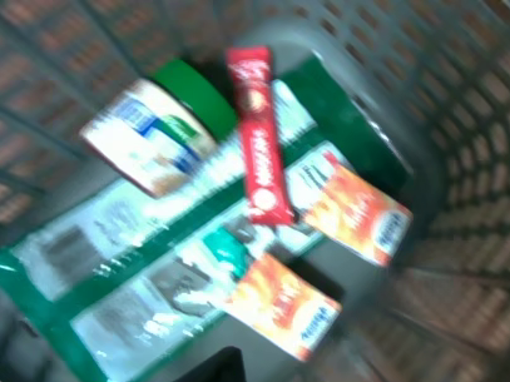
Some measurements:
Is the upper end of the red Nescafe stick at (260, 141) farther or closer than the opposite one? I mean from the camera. farther
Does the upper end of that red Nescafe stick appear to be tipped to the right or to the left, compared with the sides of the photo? to the left
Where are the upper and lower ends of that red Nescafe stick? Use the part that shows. (247, 47) and (273, 227)
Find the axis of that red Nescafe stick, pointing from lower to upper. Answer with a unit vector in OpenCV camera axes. [-0.12, -0.95, 0.30]
